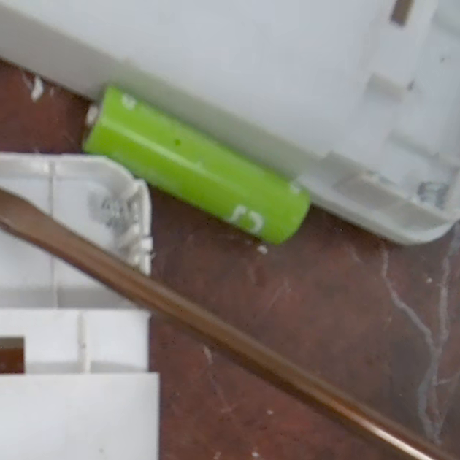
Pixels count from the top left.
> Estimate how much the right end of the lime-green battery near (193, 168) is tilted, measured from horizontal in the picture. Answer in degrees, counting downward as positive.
29
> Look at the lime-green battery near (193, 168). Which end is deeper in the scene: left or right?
The right end
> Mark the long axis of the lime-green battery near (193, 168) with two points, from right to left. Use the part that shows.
(299, 227) and (90, 112)
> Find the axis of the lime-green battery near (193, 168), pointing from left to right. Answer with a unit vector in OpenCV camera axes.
x=0.79, y=0.44, z=0.42
